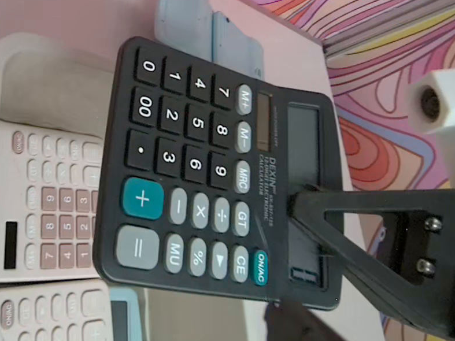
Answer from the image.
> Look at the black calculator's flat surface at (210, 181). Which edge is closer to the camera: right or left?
Left.
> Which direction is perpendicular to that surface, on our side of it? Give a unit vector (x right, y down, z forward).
(0.67, -0.08, -0.74)
